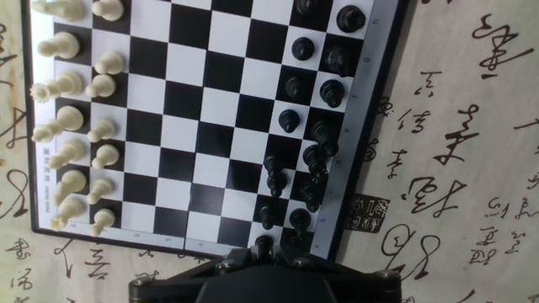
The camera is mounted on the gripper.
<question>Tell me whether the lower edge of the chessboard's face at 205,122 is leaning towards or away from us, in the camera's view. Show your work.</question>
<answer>Normal (right, down, forward): x=-0.03, y=0.36, z=-0.93
Result: Away</answer>
